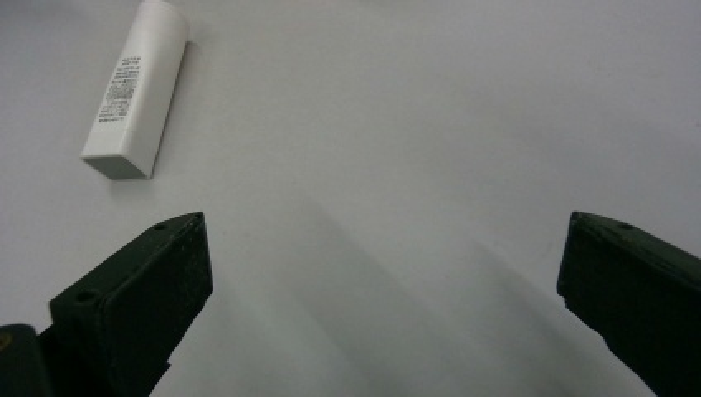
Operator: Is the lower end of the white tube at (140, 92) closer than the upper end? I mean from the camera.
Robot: yes
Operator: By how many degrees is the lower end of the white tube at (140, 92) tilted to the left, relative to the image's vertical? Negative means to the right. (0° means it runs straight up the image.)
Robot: 18
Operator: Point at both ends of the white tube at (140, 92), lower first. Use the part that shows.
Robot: (112, 178) and (168, 4)
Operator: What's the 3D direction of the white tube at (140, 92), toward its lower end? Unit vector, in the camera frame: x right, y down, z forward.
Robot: x=0.00, y=0.91, z=-0.42
